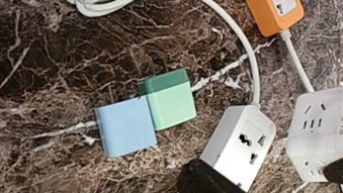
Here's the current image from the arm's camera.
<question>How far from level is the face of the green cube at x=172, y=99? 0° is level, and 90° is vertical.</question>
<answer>2°</answer>
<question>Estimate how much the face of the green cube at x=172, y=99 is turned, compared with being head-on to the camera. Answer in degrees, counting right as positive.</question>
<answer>27</answer>
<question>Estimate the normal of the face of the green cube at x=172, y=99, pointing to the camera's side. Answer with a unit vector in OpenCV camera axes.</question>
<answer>x=0.45, y=-0.03, z=-0.89</answer>
